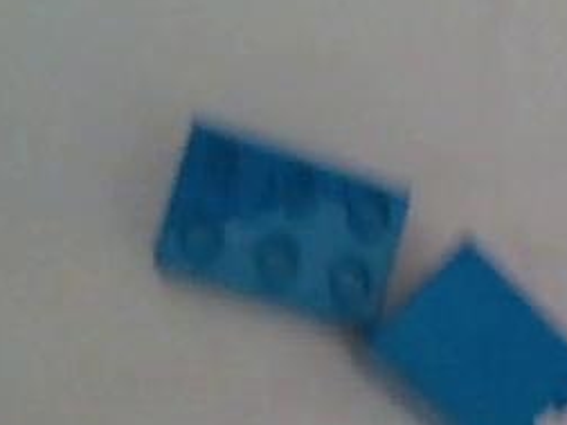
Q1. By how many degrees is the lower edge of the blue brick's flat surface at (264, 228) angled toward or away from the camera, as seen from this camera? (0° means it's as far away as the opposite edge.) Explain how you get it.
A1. Normal (right, down, forward): [0.04, -0.23, -0.97]
Result: toward by 12°

